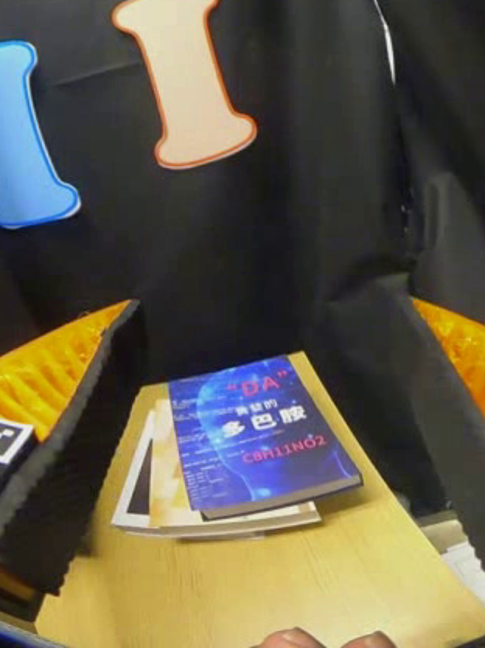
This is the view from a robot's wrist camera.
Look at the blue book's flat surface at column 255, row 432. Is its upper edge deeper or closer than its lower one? Deeper
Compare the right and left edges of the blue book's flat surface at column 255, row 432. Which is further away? Left
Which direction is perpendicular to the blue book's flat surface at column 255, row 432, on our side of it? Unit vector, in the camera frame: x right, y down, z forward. x=-0.28, y=-0.78, z=-0.56
